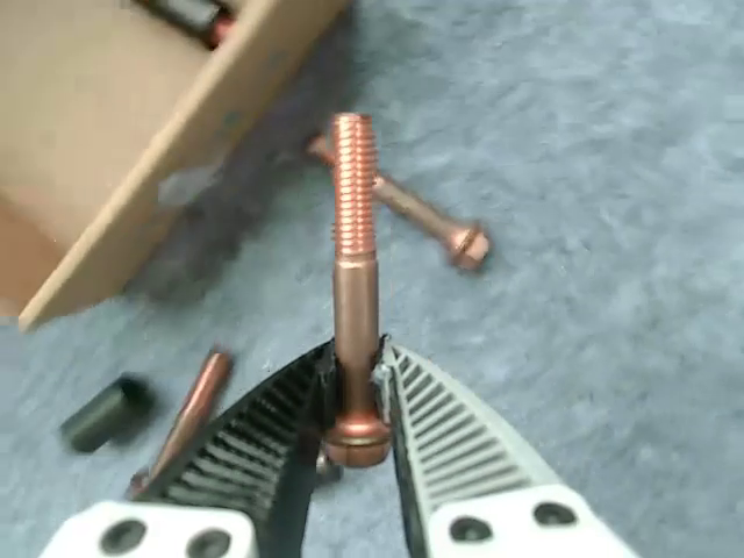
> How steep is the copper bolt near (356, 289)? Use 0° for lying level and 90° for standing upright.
7 deg
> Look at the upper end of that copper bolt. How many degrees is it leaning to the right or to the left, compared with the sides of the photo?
1 deg left
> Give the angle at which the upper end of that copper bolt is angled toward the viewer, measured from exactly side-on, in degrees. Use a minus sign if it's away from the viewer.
5
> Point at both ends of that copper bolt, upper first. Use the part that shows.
(354, 114) and (358, 466)
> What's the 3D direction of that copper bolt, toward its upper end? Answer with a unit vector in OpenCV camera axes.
x=-0.01, y=-1.00, z=-0.06
